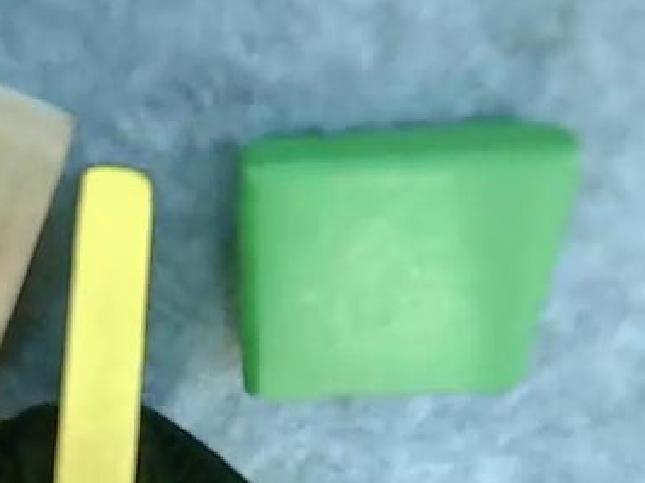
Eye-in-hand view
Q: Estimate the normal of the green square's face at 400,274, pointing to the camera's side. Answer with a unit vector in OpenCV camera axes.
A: [0.12, 0.52, -0.84]
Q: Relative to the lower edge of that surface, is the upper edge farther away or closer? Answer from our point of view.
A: closer
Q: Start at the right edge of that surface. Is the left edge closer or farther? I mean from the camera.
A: closer
